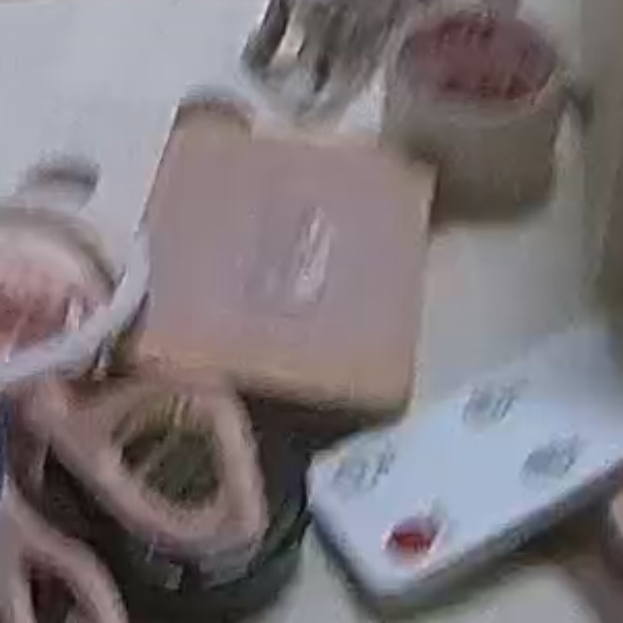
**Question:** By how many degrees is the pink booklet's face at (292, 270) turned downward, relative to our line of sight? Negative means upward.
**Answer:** -41

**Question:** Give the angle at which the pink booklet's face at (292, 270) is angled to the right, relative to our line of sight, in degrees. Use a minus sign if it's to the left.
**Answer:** 3

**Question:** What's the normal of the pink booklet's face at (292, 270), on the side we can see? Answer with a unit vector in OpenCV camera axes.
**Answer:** (0.05, -0.62, -0.78)

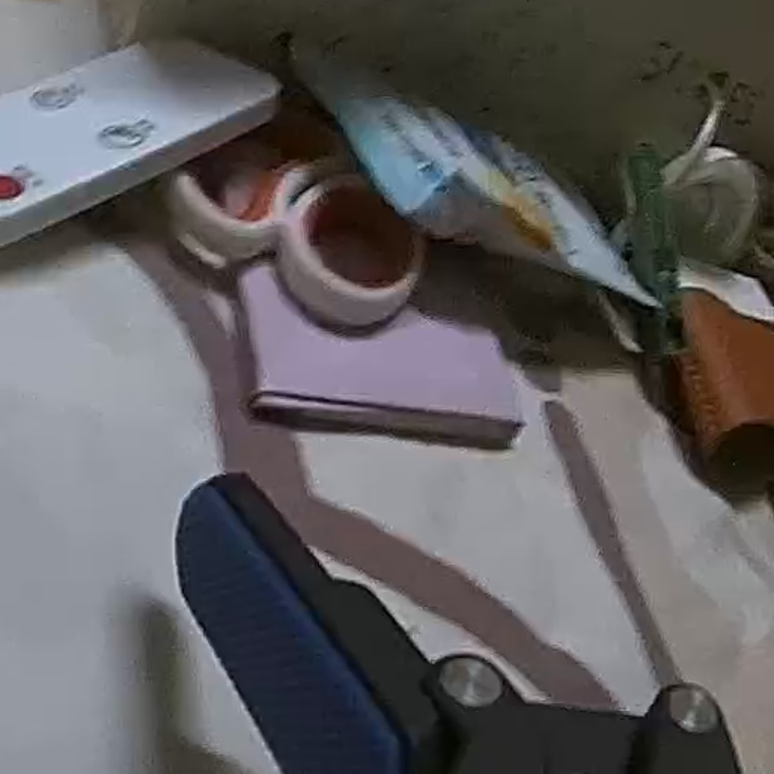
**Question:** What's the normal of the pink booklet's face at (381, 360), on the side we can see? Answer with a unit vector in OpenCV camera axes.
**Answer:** (0.50, -0.57, -0.65)

